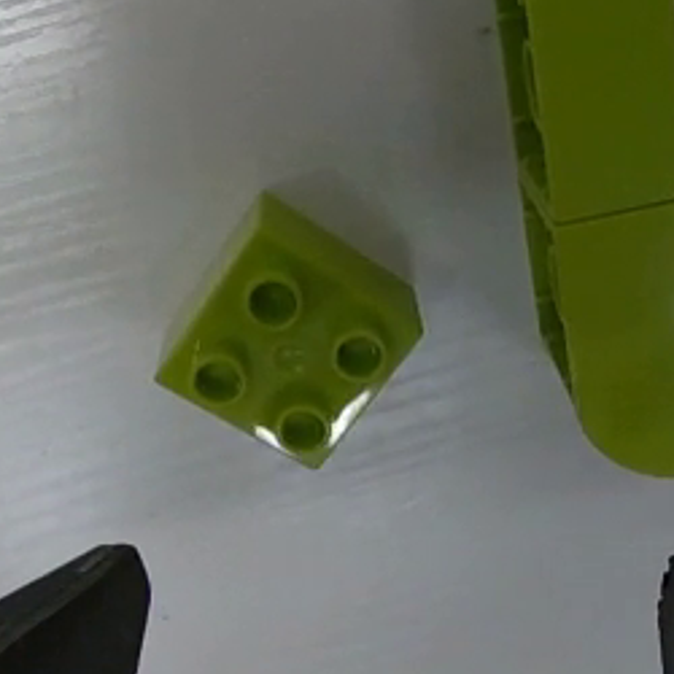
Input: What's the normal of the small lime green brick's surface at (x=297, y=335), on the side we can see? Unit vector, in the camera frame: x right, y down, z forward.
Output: x=0.04, y=0.37, z=-0.93
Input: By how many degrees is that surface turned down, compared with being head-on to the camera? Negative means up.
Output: 22
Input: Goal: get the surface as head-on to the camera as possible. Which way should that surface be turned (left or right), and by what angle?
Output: turn it left by 1 degree
